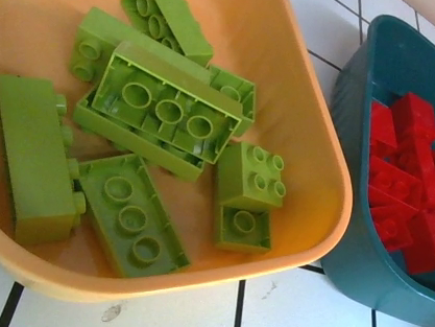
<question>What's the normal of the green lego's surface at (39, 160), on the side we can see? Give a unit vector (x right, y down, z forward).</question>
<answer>[0.36, -0.47, -0.81]</answer>
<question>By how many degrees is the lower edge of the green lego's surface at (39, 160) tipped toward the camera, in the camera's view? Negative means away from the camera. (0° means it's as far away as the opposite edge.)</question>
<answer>28</answer>
